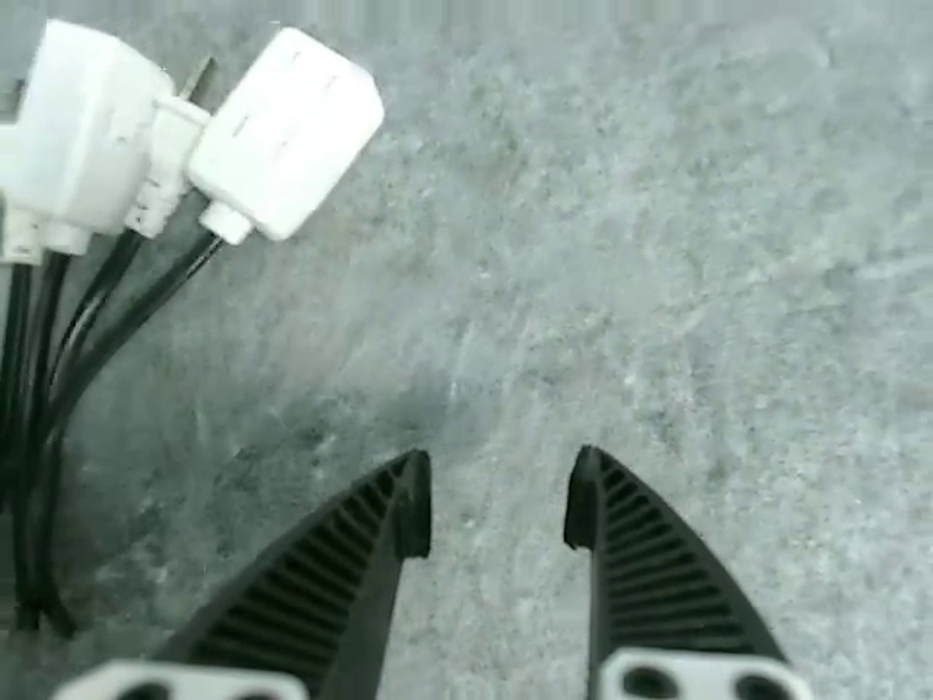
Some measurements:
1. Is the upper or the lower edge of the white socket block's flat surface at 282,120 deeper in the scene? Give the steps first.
Normal (right, down, forward): (-0.02, -0.08, -1.00)
Result: Upper
